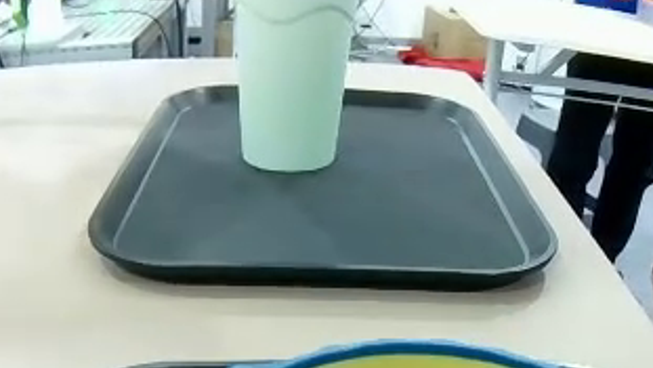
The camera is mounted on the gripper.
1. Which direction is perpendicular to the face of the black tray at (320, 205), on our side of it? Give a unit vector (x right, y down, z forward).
(0.04, -0.93, -0.38)
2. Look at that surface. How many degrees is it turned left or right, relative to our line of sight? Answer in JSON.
{"direction": "right", "degrees": 5}
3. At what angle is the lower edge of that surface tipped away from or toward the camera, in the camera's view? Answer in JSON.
{"direction": "toward", "degrees": 66}
